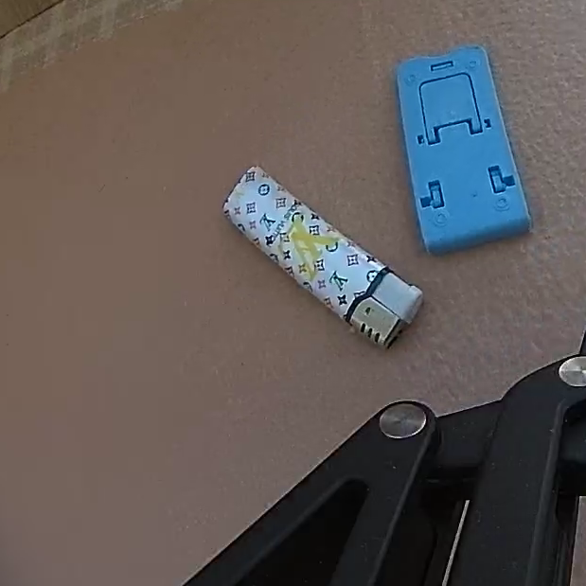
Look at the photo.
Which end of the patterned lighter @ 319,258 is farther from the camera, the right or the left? The left end
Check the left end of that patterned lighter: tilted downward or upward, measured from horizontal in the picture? Upward
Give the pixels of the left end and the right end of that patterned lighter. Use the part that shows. 235,183 and 409,326
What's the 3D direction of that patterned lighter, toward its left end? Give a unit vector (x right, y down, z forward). (-0.70, -0.55, 0.46)
